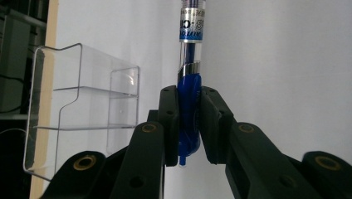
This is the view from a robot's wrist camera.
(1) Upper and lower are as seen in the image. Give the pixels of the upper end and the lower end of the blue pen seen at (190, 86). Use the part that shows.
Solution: (192, 0) and (188, 167)
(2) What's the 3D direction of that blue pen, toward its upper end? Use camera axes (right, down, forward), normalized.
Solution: (0.00, -0.97, -0.26)
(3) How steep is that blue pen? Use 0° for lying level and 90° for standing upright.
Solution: 19°
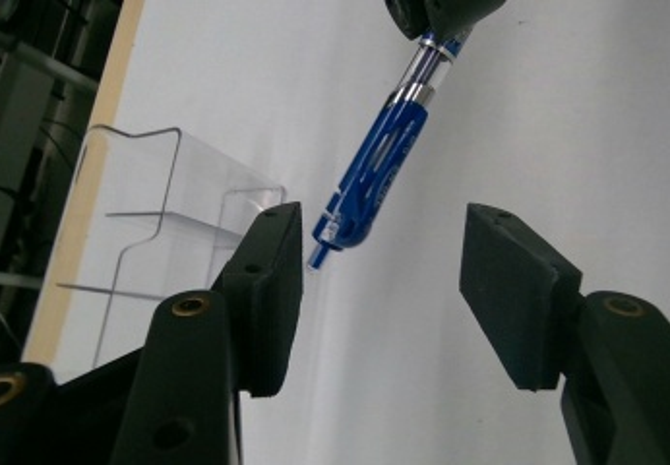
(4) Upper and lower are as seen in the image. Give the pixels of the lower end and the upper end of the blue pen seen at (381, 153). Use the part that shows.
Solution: (317, 272) and (454, 20)
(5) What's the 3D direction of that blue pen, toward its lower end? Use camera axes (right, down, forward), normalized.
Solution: (-0.47, 0.86, 0.19)
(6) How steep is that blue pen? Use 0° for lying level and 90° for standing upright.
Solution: 7°
